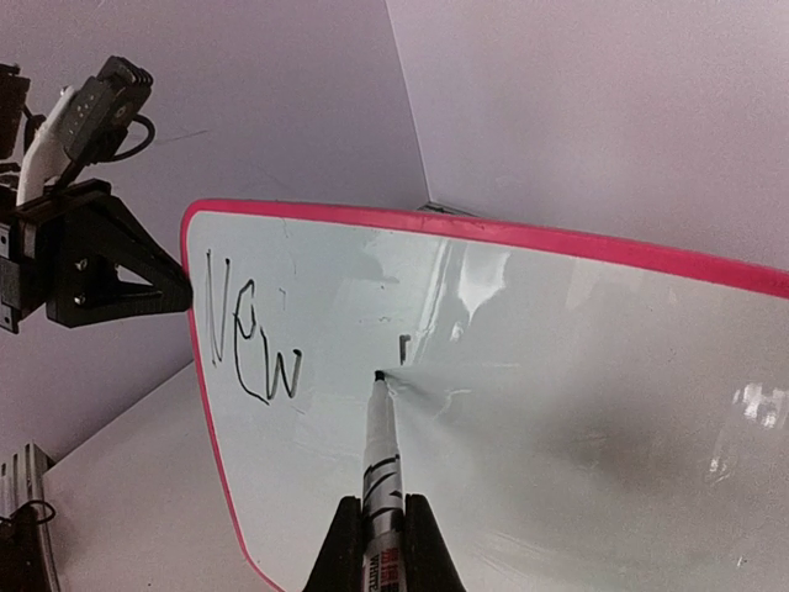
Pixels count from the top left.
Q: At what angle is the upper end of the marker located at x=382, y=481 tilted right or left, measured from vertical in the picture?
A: 0 degrees
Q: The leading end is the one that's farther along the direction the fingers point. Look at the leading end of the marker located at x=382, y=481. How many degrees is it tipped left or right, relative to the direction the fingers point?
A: left by 1 degree
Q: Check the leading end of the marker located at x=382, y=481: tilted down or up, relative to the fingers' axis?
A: down
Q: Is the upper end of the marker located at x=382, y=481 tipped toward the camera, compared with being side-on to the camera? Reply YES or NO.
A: NO
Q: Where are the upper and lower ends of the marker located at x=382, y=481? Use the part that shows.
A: x=381, y=371 and x=383, y=591
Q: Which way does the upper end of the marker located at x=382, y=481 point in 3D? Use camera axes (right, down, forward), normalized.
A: x=-0.03, y=-0.28, z=0.96
